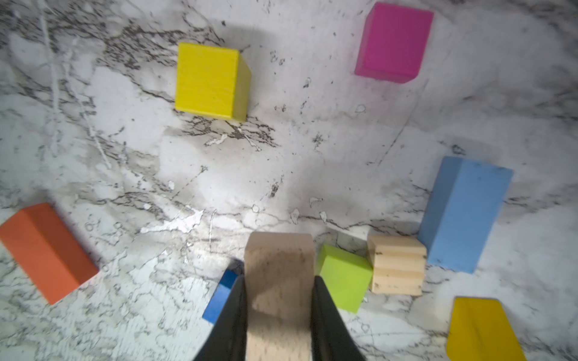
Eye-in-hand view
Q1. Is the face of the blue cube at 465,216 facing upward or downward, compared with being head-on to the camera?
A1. Down.

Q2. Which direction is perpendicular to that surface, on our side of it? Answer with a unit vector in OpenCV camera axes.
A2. [-0.03, 0.18, -0.98]

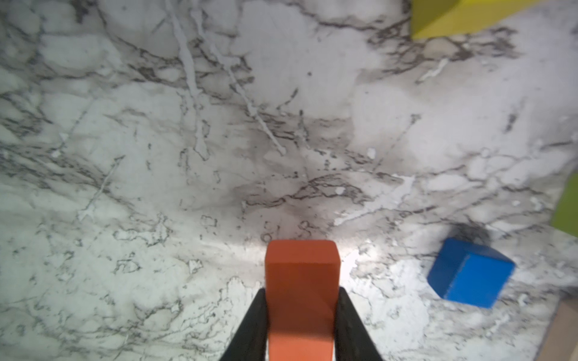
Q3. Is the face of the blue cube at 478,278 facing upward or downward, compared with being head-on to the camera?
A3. Down.

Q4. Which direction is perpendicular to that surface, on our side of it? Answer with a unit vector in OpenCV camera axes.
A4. [-0.03, 0.27, -0.96]

